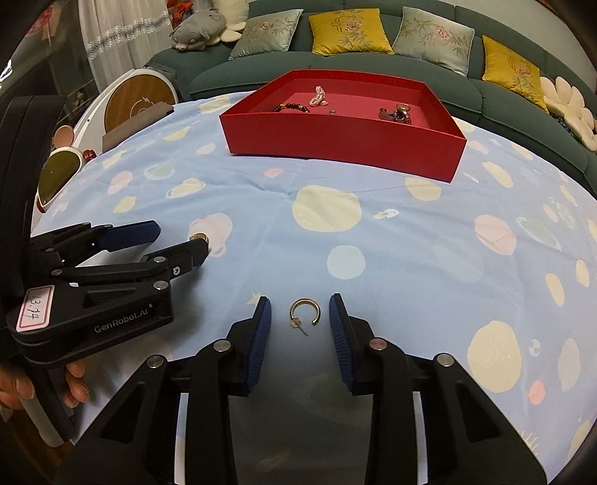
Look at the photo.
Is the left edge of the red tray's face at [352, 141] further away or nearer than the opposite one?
Further away.
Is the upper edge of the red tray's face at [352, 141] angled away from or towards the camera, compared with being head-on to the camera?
Towards the camera.
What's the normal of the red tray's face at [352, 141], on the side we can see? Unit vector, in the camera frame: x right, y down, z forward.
(-0.29, 0.79, -0.54)
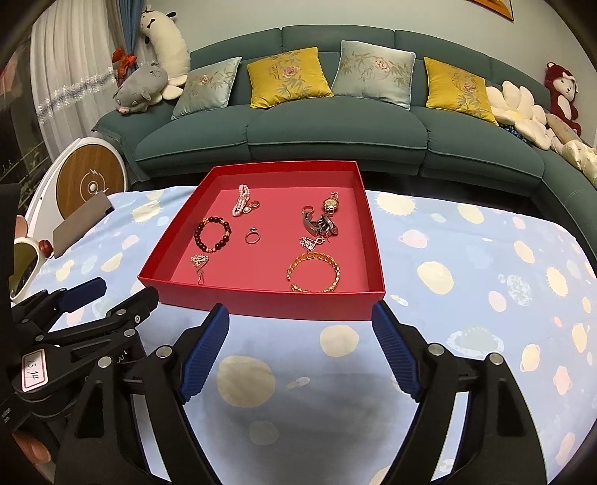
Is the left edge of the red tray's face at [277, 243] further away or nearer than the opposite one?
Further away.
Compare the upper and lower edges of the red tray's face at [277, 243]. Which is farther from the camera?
The upper edge.
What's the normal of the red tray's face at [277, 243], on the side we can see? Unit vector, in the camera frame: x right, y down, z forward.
(-0.07, -0.70, -0.71)
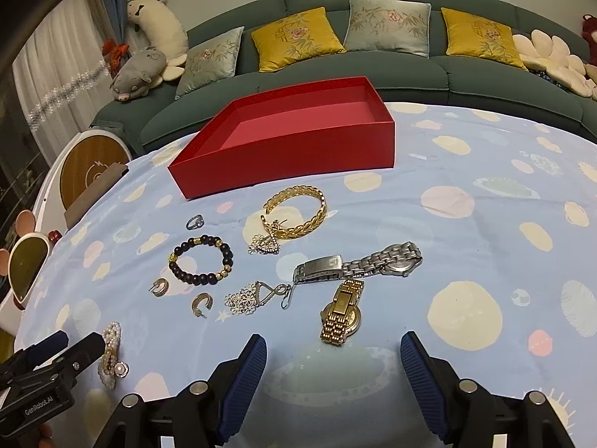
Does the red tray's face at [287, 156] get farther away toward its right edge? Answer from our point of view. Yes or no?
No.
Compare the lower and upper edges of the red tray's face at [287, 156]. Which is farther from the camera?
The lower edge.
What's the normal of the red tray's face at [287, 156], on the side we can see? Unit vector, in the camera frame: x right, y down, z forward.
(-0.09, 0.70, -0.70)
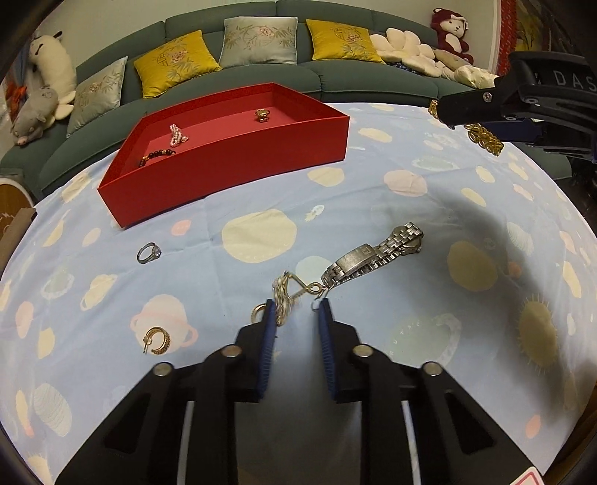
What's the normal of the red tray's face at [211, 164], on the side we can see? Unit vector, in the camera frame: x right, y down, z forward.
(0.39, 0.72, -0.58)
